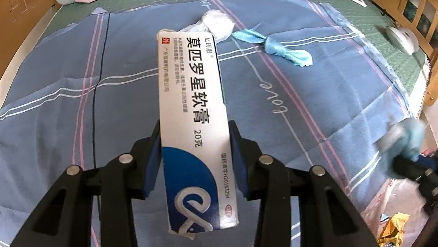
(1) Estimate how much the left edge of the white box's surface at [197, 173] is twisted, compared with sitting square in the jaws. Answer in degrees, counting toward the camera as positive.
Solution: 7
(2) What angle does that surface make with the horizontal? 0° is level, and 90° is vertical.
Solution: 19 degrees.
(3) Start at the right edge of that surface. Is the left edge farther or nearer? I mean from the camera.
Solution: Nearer.
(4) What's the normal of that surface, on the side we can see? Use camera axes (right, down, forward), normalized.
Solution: x=0.26, y=-0.21, z=-0.94
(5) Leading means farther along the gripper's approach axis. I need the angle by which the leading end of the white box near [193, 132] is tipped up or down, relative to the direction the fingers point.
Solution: 52 degrees up.
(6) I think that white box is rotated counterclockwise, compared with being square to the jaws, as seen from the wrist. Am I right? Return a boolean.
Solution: True
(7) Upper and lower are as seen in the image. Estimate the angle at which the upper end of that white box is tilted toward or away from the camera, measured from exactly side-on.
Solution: 9 degrees away from the camera.
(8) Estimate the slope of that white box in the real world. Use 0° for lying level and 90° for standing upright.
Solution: 19 degrees.
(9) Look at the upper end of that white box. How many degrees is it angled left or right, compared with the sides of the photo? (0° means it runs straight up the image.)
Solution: 7 degrees left.
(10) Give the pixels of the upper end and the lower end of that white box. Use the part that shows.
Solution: [182, 29] and [205, 233]
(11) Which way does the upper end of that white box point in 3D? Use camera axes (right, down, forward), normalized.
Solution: x=-0.15, y=-0.98, z=0.14
